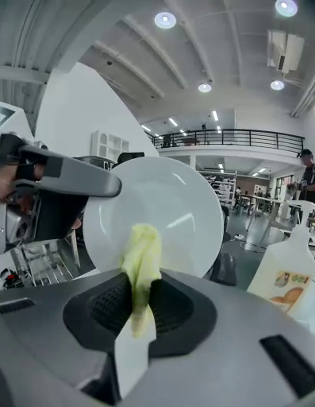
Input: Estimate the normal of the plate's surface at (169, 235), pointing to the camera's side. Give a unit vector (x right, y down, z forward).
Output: [0.02, -0.29, -0.96]
